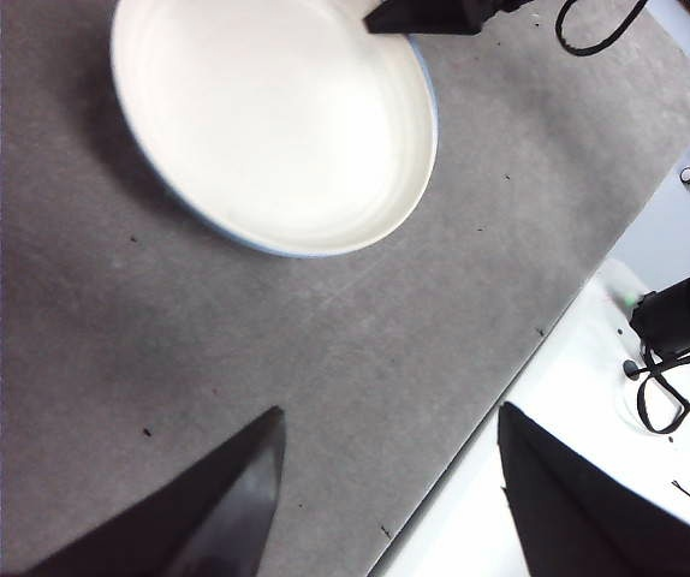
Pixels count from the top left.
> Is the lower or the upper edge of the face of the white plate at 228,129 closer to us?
the lower edge
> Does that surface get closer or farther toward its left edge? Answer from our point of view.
closer
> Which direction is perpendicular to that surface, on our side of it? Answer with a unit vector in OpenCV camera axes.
[0.37, -0.11, -0.92]
